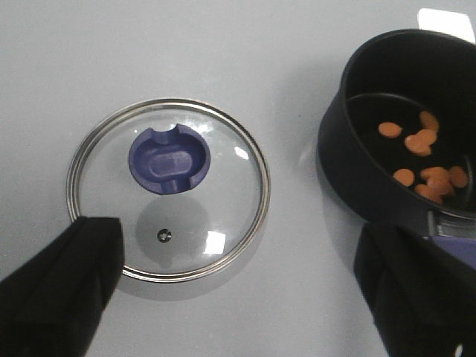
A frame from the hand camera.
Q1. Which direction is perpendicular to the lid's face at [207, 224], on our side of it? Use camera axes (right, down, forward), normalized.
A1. (0.11, -0.37, -0.92)

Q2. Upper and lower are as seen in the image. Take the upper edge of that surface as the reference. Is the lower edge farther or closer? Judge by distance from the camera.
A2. closer

